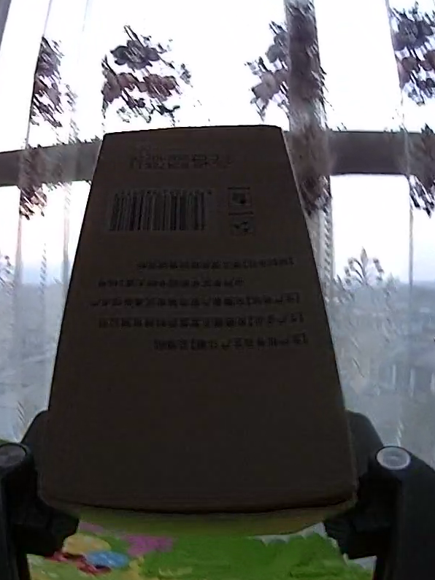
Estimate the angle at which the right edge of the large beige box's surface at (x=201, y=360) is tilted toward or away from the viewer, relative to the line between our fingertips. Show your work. Normal (right, down, forward): [0.01, -0.52, -0.85]
Line between the fingertips: [1.00, 0.00, 0.04]
Result: 1° toward
